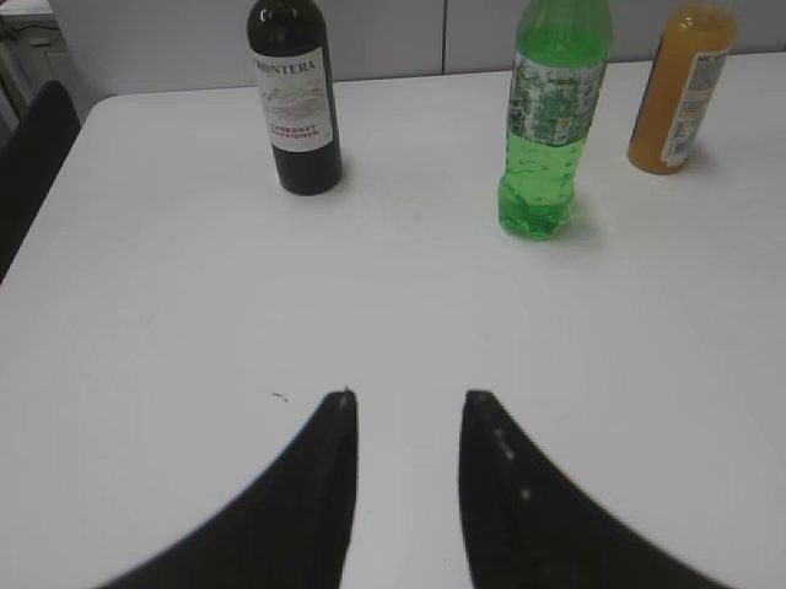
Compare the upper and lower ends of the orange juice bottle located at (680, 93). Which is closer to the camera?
upper

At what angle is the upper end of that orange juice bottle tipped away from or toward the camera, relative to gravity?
3° toward

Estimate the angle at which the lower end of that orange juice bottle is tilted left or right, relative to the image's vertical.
19° left

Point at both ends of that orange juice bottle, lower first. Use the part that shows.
(651, 173) and (710, 4)

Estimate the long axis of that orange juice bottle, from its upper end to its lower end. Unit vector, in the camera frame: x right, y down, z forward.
x=0.05, y=0.64, z=0.77

